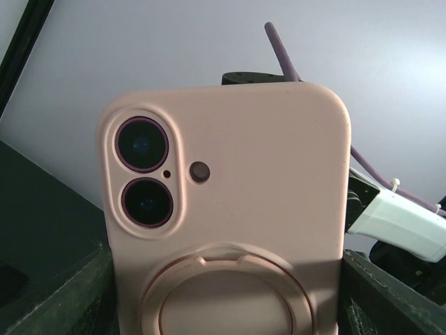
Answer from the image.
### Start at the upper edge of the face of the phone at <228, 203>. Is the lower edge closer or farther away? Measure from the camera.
farther away

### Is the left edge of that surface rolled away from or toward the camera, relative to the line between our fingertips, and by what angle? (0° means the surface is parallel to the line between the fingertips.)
3° away

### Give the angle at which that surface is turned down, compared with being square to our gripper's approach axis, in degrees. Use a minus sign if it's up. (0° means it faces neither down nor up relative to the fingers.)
-16

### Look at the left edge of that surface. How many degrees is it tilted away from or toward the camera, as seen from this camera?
3° away

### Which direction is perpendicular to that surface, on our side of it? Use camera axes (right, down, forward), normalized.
(-0.07, 0.16, -0.98)

